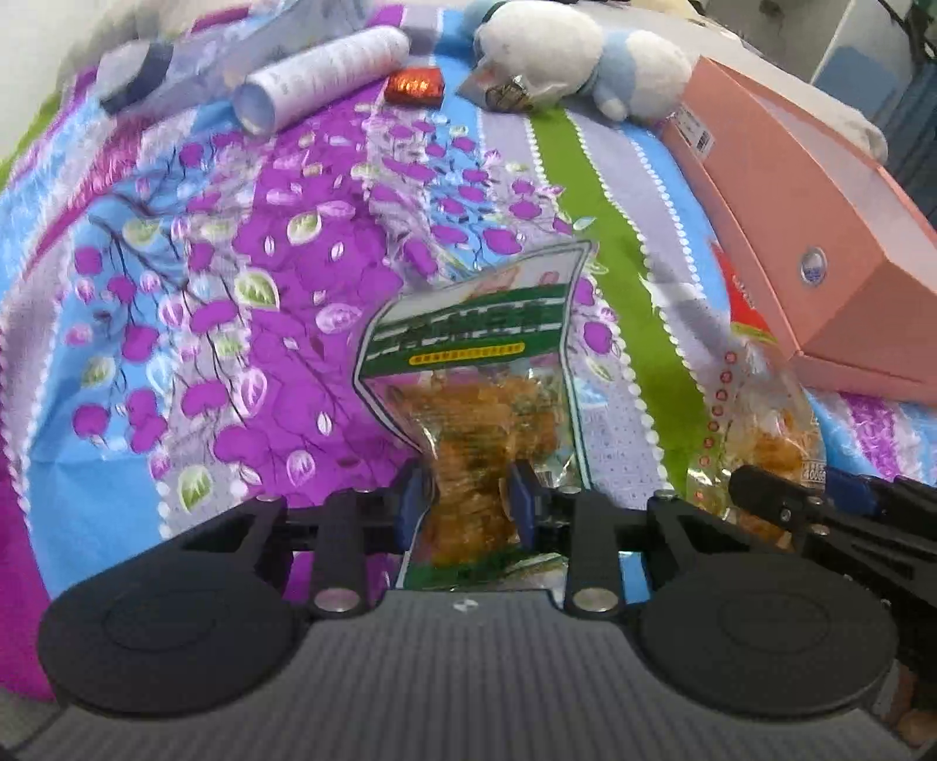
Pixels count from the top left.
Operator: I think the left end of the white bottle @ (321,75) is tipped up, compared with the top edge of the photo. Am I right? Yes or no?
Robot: No
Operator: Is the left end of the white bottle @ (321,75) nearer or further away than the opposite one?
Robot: Nearer
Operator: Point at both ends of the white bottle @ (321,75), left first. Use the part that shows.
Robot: (237,118) and (409,40)
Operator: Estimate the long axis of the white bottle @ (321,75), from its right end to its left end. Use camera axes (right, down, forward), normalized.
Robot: (-0.46, 0.74, -0.49)
